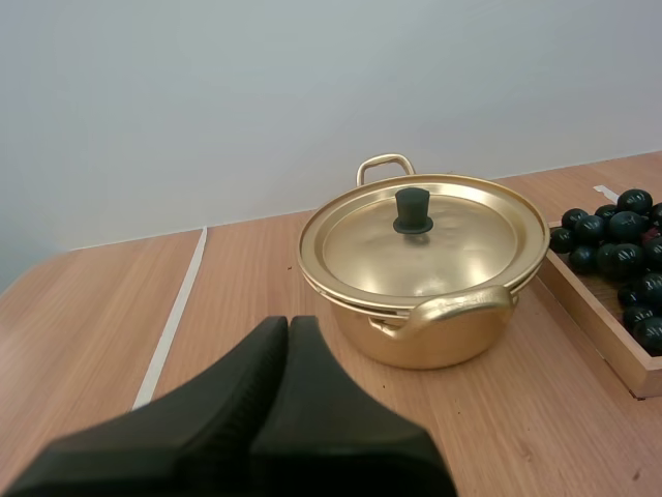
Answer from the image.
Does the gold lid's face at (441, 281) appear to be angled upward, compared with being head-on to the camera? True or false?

true

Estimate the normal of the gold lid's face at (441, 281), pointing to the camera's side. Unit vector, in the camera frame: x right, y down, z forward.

(-0.18, -0.82, -0.54)

